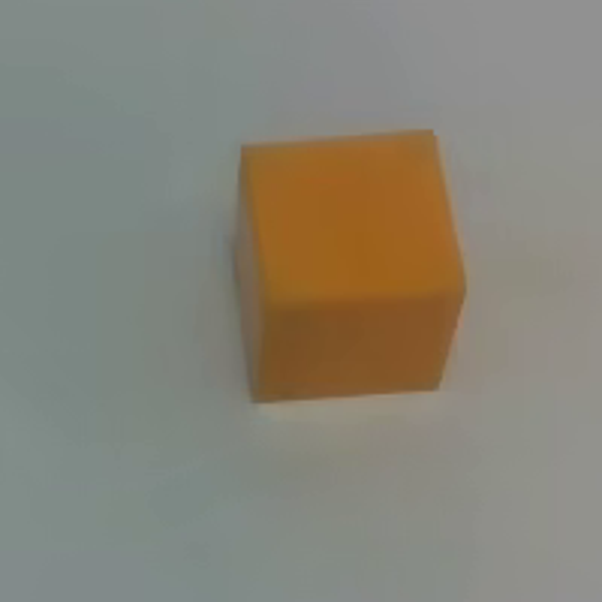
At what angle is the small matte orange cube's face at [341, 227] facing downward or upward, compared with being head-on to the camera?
upward by 35°
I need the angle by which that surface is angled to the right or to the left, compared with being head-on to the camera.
to the right by 6°
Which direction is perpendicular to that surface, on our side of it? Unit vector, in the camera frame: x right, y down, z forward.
(0.07, -0.53, -0.84)
